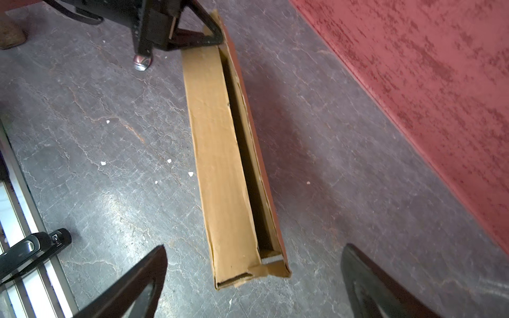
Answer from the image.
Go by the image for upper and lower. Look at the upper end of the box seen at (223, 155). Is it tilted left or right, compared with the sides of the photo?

left

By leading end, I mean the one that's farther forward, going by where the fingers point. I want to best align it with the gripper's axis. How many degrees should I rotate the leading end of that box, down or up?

turn it 48 degrees down

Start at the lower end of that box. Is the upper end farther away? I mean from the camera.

yes

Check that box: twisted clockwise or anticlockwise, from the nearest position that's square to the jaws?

anticlockwise

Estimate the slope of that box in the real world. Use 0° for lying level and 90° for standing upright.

1 degree

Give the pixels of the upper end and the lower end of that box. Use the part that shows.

(195, 14) and (250, 291)

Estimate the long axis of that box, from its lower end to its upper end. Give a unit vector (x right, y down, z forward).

x=-0.25, y=-0.94, z=0.25

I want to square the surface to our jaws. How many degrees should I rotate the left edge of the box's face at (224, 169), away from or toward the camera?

turn it 10 degrees away from the camera

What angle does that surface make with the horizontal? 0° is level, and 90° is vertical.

2 degrees

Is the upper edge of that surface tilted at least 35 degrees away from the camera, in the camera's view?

no

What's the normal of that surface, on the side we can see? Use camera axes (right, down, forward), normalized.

x=0.19, y=-0.30, z=-0.94

